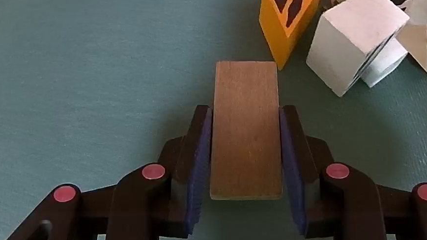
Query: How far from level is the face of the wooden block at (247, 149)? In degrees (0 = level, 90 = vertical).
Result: 13 deg
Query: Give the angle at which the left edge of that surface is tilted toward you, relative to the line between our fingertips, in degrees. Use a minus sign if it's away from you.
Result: 2
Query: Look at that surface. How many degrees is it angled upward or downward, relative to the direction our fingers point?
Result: 44 deg up
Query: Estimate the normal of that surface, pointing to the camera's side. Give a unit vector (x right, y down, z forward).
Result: (-0.05, -0.22, -0.97)
